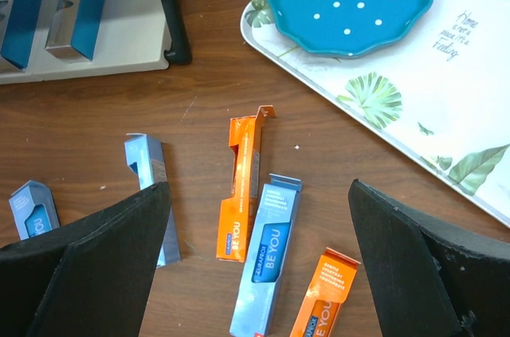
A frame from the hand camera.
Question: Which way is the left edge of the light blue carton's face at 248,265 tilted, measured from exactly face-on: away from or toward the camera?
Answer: Away from the camera.

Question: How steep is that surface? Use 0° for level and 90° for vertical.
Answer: 1 deg.

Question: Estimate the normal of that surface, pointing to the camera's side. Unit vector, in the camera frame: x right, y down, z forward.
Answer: x=-0.26, y=-0.16, z=-0.95

